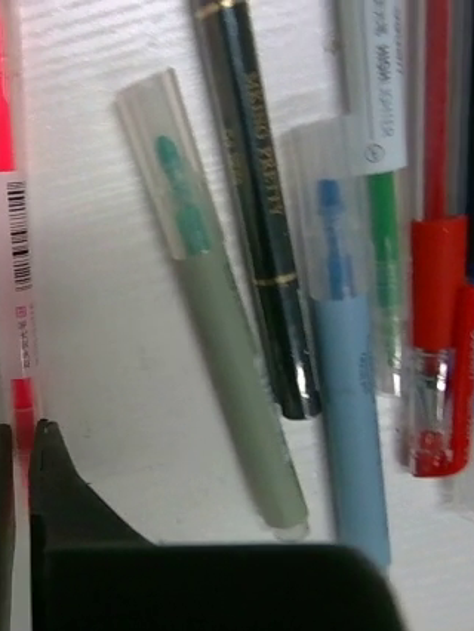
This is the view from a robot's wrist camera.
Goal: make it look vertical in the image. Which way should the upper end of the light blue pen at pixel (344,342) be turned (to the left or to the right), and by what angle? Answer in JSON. {"turn": "right", "degrees": 5}
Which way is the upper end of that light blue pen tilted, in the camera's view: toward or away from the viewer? toward
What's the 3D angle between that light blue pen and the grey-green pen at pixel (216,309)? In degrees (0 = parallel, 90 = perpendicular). 8°
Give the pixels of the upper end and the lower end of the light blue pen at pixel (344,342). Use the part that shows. (322,121) and (363,566)
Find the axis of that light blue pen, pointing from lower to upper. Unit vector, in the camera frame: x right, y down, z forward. x=-0.15, y=-0.95, z=-0.28
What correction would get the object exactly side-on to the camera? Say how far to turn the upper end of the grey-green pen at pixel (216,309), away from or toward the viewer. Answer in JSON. {"turn": "away", "degrees": 18}
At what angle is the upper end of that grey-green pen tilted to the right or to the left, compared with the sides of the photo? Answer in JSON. {"direction": "left", "degrees": 17}
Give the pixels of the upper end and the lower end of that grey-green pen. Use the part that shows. (143,79) and (287,540)
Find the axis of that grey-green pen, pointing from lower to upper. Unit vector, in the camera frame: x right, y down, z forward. x=-0.28, y=-0.92, z=-0.29
